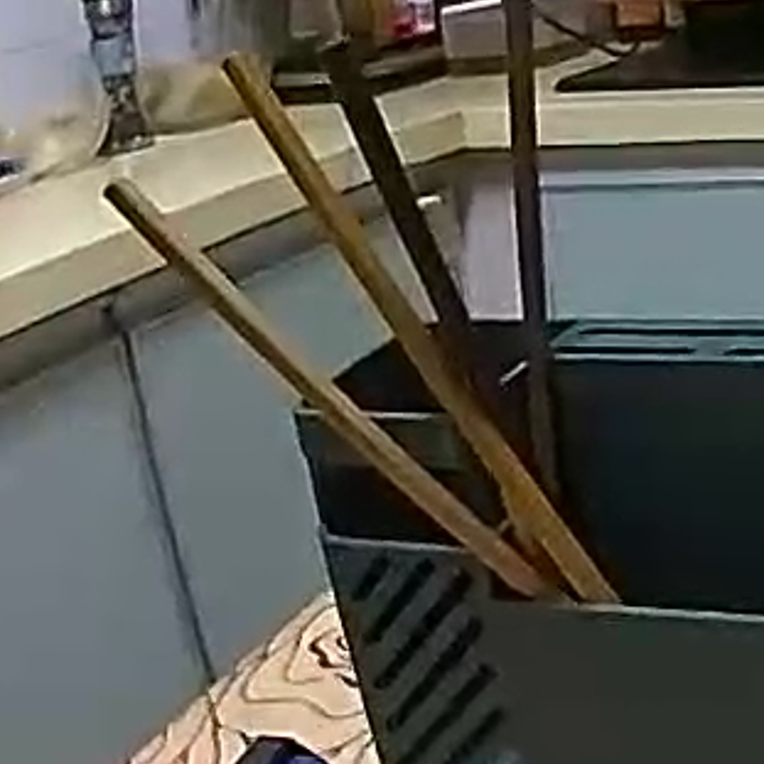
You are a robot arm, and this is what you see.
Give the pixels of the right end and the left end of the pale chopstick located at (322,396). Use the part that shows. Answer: (544,603) and (110,181)
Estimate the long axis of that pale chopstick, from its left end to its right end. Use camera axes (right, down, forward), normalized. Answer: [0.72, 0.68, 0.15]
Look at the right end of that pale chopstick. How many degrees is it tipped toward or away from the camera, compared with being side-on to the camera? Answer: Away by 8°.
